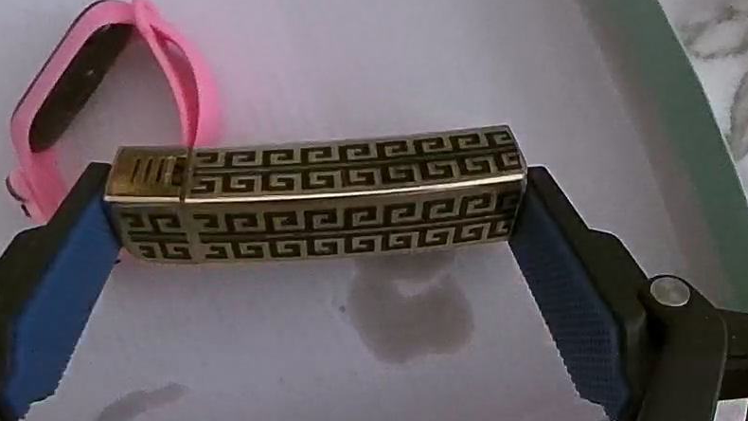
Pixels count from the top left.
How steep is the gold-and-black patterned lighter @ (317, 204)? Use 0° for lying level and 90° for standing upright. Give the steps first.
Ends: right (528, 181); left (105, 210)
Axis, left to right (right, down, forward): [0.99, -0.09, 0.10]
Up: [-0.04, 0.01, -1.00]
Result: 8 degrees
